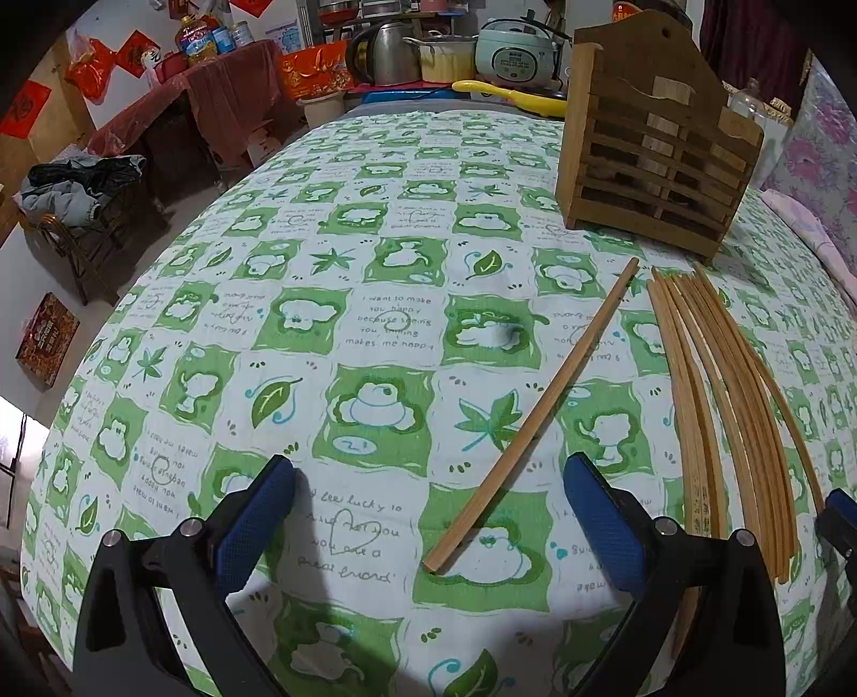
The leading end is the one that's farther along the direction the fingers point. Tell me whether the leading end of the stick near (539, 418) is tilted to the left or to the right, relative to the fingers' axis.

Right

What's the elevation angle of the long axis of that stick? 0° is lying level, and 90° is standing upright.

1 deg

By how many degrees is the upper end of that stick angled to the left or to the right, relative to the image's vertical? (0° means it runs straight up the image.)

Right by 34 deg

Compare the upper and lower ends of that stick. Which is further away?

Upper

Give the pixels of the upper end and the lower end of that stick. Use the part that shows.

(633, 256) and (422, 565)

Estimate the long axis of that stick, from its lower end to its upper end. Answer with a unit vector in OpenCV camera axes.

(0.65, -0.60, 0.47)

